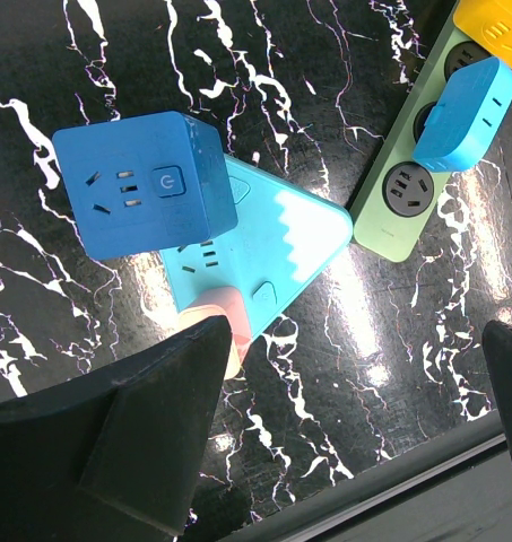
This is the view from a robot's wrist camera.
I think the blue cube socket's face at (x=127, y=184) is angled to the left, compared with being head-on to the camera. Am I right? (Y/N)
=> Y
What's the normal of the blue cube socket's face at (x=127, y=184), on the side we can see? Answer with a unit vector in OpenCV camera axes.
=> [-0.16, 0.20, -0.97]
